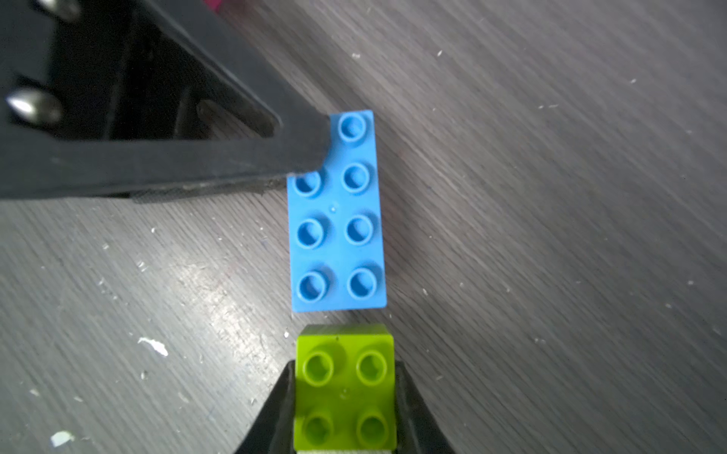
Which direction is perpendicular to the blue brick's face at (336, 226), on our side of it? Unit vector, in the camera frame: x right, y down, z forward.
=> (0.01, -0.09, -1.00)
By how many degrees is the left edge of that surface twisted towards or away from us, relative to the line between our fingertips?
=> Away from us by 2 degrees.
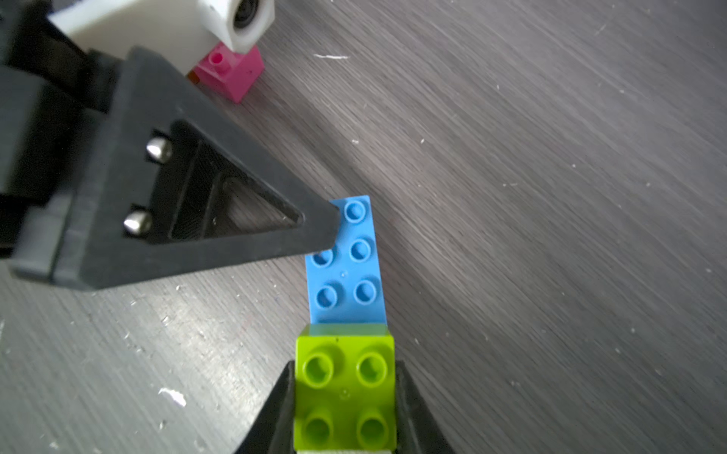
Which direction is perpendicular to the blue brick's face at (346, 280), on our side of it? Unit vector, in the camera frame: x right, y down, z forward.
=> (0.01, -0.21, -0.98)
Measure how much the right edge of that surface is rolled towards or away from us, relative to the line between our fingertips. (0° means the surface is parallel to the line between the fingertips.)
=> Towards us by 2 degrees.
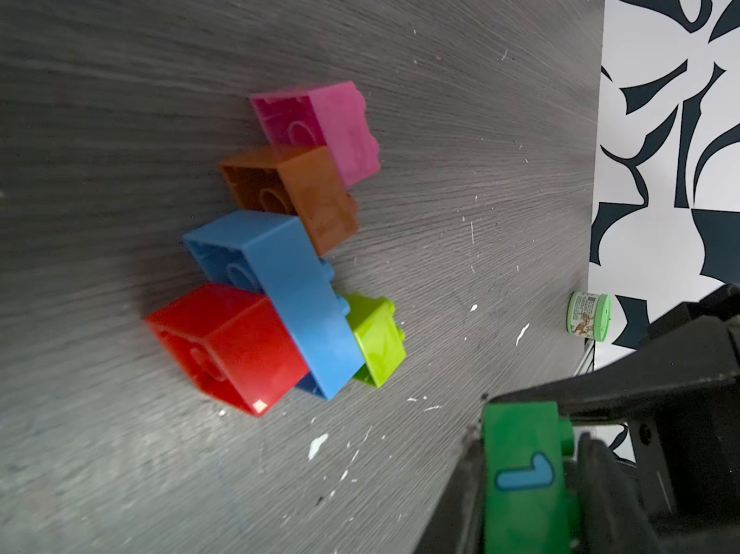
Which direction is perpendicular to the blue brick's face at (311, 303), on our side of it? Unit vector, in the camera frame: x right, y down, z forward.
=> (0.69, 0.15, -0.70)
